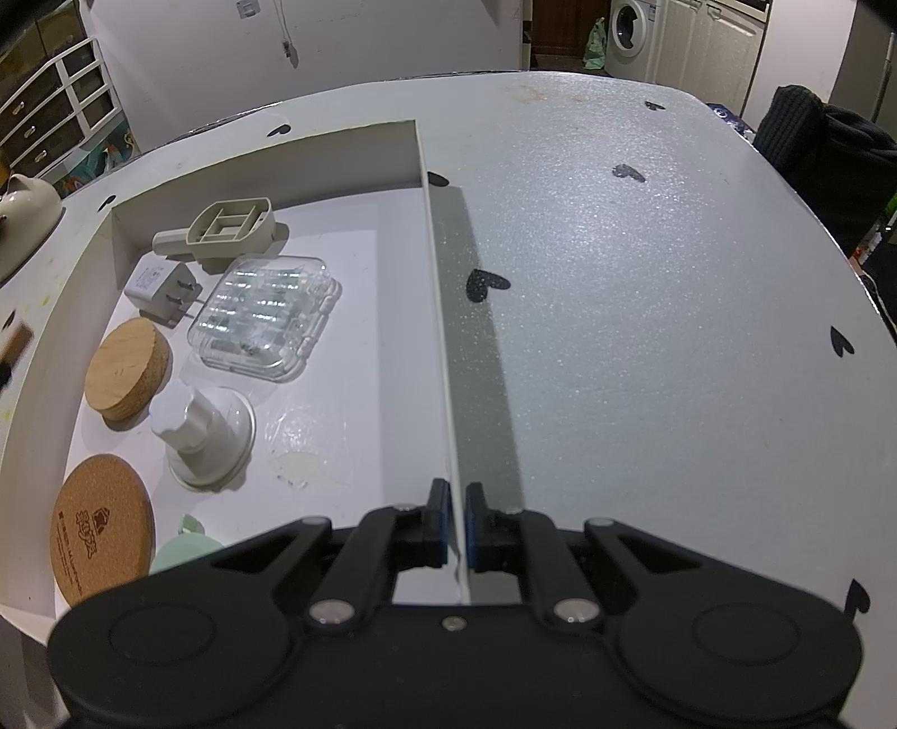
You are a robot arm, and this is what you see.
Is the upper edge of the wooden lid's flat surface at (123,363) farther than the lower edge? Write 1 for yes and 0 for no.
1

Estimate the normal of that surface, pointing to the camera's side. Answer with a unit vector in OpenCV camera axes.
(-0.06, -0.53, -0.85)

